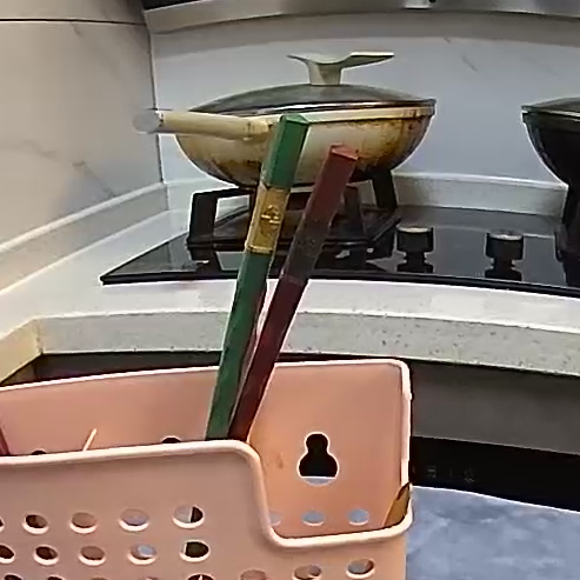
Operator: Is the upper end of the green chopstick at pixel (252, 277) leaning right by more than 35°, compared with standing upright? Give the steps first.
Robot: Ends: upper (294, 116); lower (217, 441)
Axis, lower to upper (right, down, forward): x=0.22, y=-0.92, z=-0.33
Up: x=-0.05, y=-0.96, z=-0.27
Result: no
